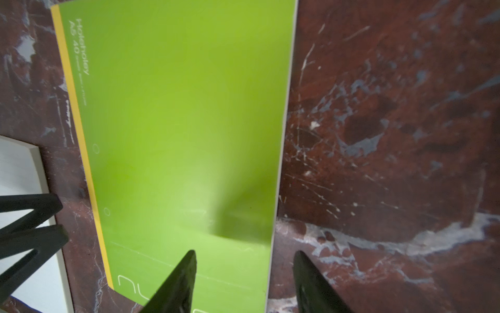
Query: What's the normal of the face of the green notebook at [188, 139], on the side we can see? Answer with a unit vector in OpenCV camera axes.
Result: (-0.23, 0.25, -0.94)
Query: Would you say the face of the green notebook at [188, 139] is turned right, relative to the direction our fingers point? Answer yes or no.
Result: no
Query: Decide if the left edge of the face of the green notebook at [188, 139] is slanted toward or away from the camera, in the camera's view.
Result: away from the camera
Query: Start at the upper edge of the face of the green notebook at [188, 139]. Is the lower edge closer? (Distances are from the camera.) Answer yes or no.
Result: no
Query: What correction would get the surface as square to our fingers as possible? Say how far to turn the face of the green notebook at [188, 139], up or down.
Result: turn it down by 11 degrees
